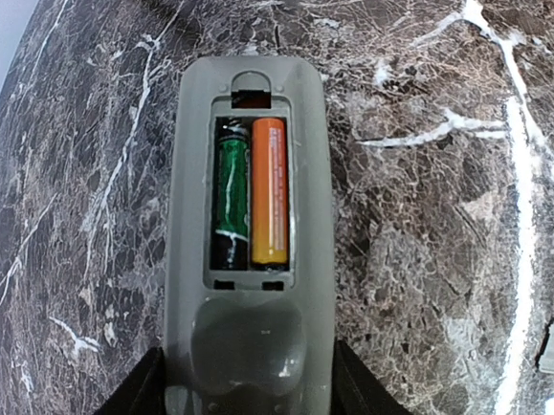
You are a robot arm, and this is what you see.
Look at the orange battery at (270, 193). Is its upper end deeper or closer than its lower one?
Deeper.
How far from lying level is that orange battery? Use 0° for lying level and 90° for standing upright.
1°.
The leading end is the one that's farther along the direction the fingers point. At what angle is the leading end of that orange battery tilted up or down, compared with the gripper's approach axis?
51° up.
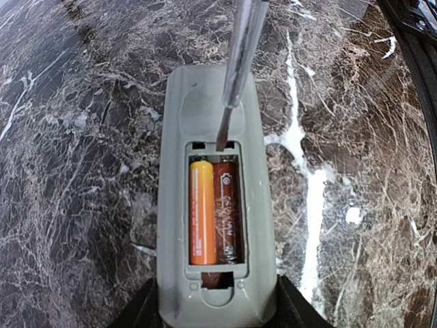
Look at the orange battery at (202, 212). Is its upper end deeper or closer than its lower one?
Deeper.
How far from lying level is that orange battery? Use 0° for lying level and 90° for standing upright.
2°.
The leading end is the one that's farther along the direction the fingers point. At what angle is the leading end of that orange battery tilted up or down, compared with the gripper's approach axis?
46° up.
